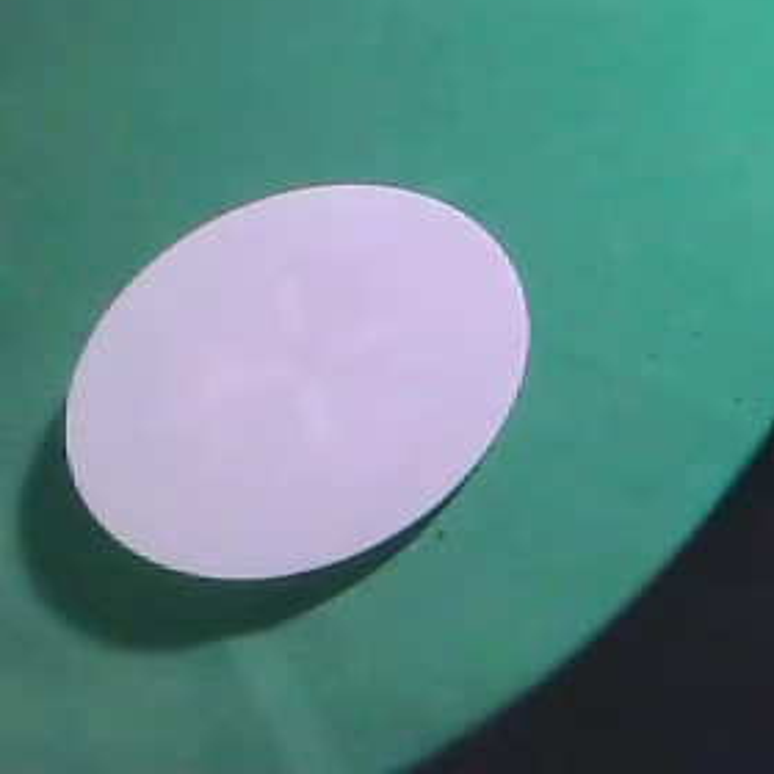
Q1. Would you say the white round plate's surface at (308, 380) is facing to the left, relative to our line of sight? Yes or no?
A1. Yes.

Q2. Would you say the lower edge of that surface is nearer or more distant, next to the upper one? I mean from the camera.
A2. Nearer.

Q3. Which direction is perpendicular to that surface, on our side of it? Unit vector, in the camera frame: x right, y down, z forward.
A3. x=-0.29, y=-0.47, z=-0.83

